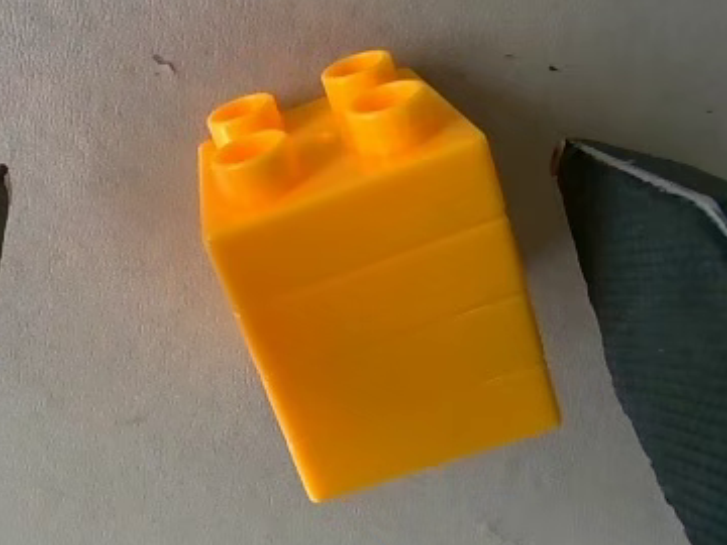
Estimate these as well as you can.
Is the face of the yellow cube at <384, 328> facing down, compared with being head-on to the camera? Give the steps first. Normal (right, down, forward): (0.16, 0.44, -0.88)
Result: Yes
